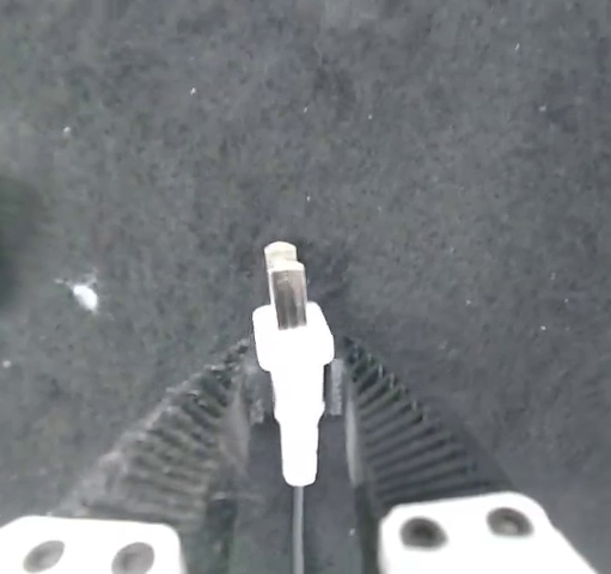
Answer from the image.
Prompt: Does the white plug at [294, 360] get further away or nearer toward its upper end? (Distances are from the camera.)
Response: Nearer

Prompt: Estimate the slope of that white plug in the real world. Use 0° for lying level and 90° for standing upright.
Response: 4°

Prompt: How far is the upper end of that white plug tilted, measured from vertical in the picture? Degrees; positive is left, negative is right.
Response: 5

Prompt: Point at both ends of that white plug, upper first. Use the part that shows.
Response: [284, 242] and [304, 486]

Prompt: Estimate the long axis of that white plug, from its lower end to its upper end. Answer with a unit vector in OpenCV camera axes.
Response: (-0.07, -0.95, -0.29)

